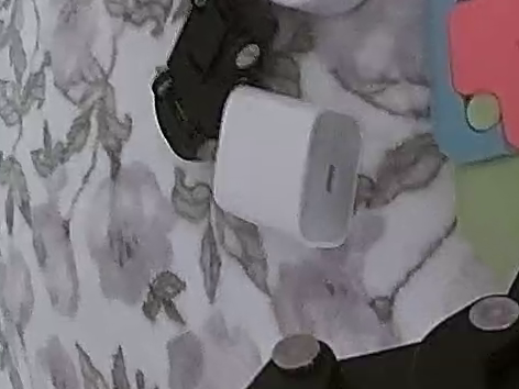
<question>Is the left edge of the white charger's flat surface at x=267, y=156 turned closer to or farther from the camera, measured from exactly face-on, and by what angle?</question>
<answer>42° farther from the camera</answer>
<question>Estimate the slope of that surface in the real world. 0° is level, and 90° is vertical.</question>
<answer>4°</answer>
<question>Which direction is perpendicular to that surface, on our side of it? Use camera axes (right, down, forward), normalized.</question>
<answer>x=-0.67, y=-0.09, z=-0.73</answer>
